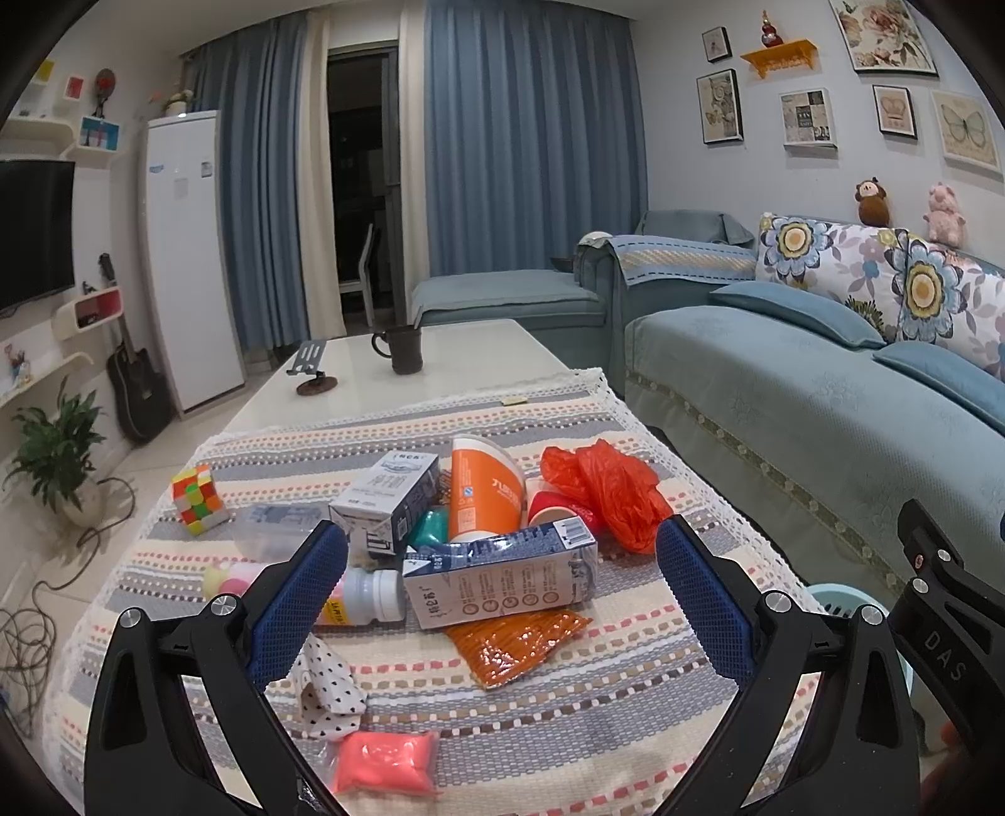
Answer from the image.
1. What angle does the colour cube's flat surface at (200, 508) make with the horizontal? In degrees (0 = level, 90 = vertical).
90°.
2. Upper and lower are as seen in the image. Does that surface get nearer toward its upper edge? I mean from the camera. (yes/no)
Yes.
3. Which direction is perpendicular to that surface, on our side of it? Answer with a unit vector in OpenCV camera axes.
(0.75, 0.24, -0.62)
